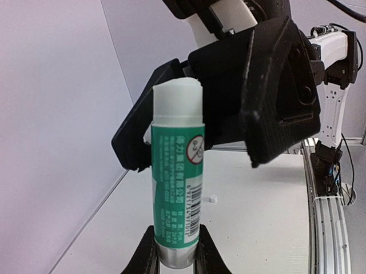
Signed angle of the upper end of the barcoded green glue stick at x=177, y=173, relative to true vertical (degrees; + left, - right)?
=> -18
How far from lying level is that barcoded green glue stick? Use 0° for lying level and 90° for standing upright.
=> 66°
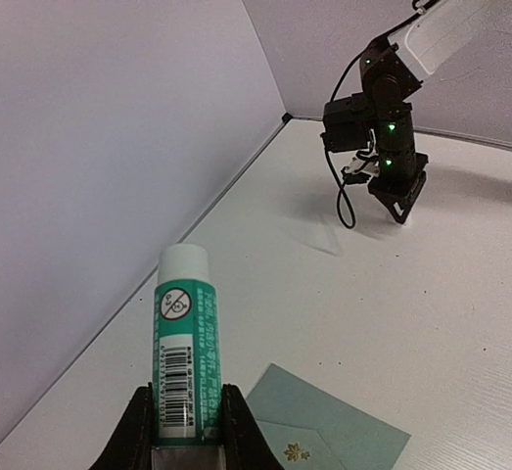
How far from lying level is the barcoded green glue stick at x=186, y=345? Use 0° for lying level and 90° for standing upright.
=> 11°
